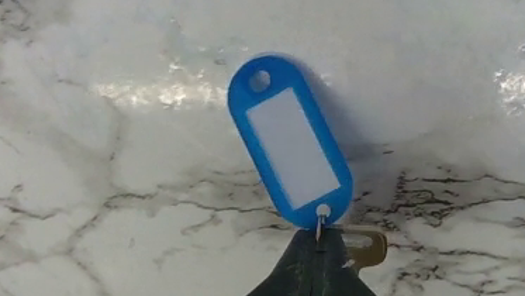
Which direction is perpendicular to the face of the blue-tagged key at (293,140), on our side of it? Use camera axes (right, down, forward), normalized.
[-0.20, -0.01, -0.98]

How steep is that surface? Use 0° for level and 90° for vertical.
26 deg

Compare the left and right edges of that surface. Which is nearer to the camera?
right

